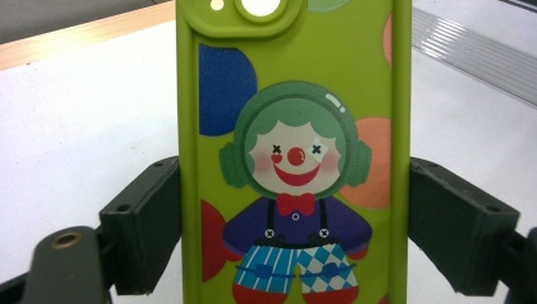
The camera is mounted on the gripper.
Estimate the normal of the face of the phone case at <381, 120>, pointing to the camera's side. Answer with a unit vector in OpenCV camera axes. (0.01, 0.15, -0.99)
